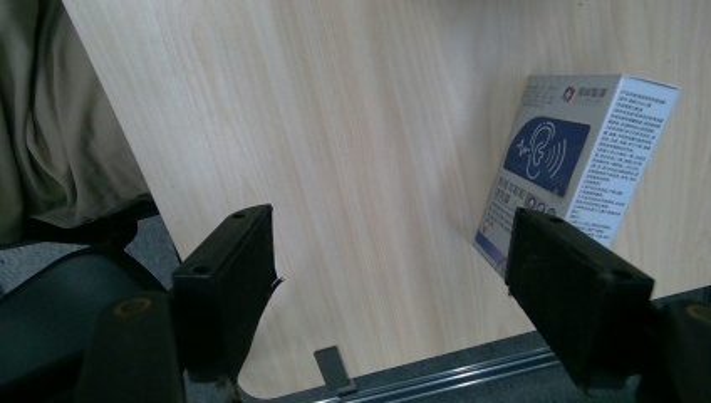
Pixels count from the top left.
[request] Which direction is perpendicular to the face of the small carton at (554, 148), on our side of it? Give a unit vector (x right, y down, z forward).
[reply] (-0.97, -0.16, -0.15)
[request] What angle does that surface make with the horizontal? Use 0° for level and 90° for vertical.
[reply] 90°
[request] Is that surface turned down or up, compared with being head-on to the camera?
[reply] up
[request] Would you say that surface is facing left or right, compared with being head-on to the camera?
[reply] left
